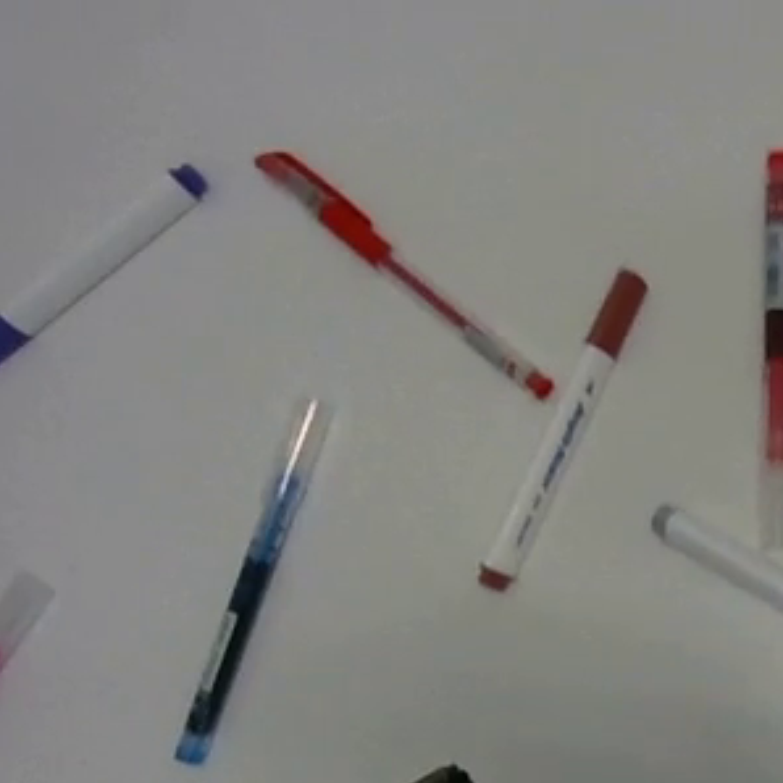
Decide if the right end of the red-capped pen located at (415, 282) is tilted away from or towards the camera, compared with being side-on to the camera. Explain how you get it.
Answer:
Ends: right (547, 395); left (262, 151)
Axis, left to right (right, down, forward): x=0.64, y=0.58, z=-0.51
Result: towards
